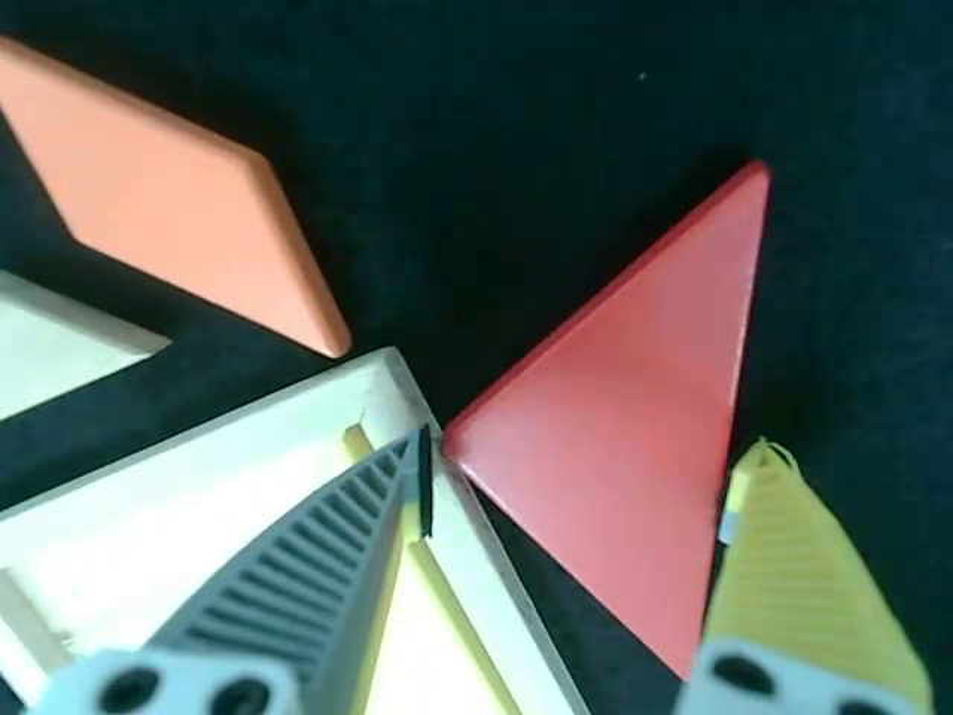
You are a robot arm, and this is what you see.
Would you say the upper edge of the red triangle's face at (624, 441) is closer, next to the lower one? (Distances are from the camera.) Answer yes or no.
Yes

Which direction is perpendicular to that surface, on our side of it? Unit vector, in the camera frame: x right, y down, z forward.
(-0.07, 0.36, -0.93)

